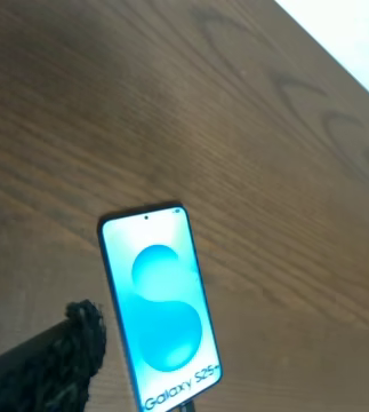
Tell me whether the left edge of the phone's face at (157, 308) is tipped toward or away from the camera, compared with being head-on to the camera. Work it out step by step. Normal (right, down, forward): (0.47, -0.14, -0.87)
Result: Toward.
